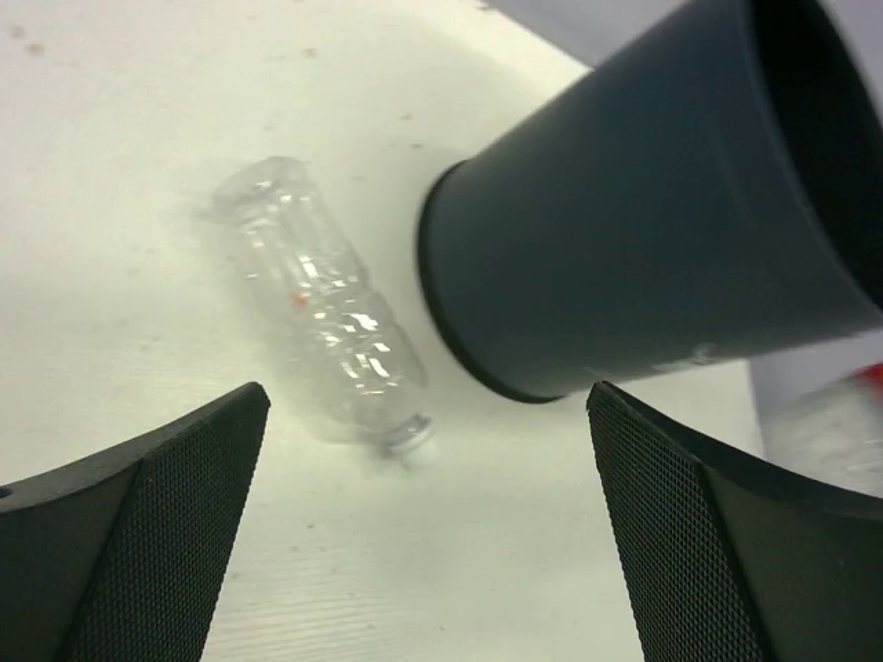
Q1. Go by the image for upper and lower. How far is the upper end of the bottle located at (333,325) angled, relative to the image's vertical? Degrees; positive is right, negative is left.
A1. -32

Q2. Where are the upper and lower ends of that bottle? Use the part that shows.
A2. (238,172) and (422,468)

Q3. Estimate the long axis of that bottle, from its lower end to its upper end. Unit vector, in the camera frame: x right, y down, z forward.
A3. x=-0.51, y=-0.85, z=-0.08

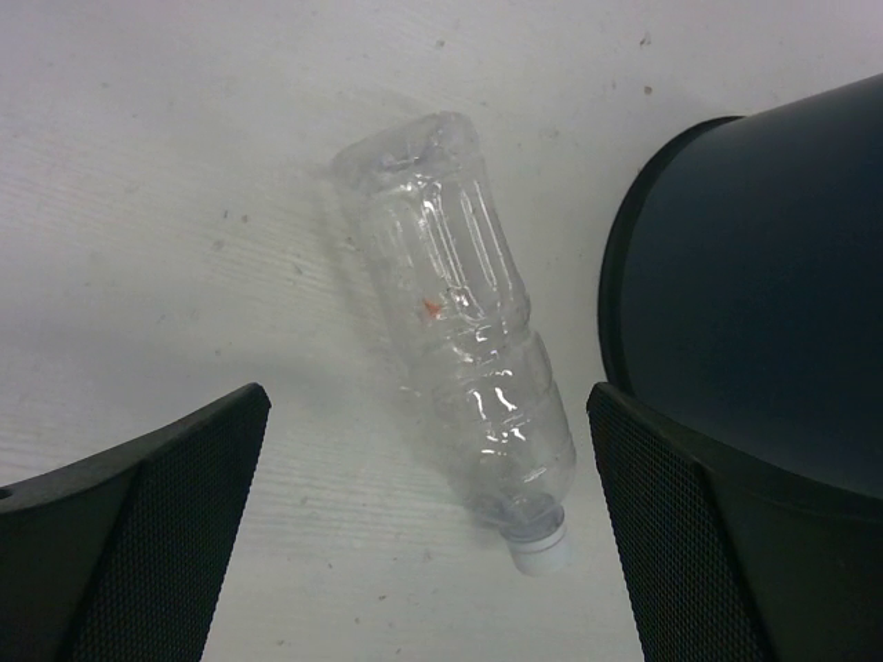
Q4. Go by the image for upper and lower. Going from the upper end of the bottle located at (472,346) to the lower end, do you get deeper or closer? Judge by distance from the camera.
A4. deeper

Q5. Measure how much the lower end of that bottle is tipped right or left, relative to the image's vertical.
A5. 18 deg right

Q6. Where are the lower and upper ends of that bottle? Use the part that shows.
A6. (544,572) and (402,124)

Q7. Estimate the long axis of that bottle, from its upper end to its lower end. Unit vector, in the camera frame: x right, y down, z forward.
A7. x=0.30, y=0.92, z=0.25

